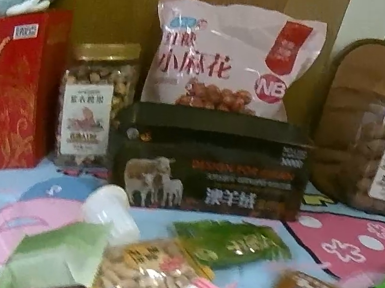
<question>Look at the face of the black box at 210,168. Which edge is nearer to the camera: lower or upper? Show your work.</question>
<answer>Normal (right, down, forward): [-0.02, 0.23, -0.97]
Result: The upper edge.</answer>
